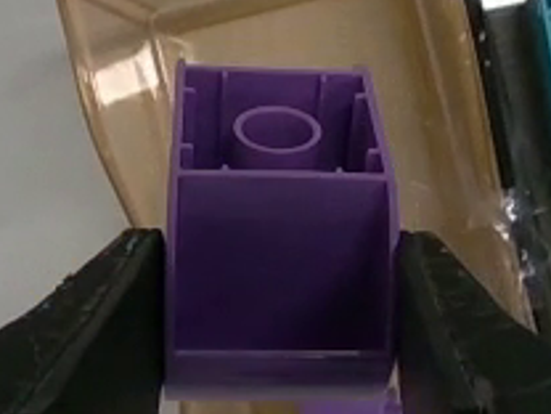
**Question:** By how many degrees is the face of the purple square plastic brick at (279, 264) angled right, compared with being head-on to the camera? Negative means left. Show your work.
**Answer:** Normal (right, down, forward): (0.05, 0.15, -0.99)
Result: 3

